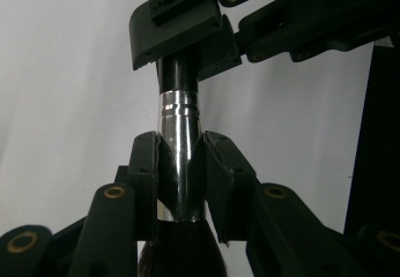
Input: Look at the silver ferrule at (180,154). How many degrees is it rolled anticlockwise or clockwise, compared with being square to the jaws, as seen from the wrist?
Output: 0 degrees
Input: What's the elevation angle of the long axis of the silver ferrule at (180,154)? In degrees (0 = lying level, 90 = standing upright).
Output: 2 degrees
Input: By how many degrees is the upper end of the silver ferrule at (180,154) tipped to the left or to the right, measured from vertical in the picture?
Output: 0 degrees
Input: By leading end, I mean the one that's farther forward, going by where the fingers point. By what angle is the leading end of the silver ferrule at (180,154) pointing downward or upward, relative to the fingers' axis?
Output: 67 degrees up
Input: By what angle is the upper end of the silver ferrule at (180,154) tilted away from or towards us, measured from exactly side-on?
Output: 2 degrees away
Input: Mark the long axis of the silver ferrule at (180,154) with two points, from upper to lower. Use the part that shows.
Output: (179,90) and (180,221)
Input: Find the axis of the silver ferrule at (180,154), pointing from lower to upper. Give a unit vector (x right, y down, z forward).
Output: (-0.02, -0.99, 0.10)
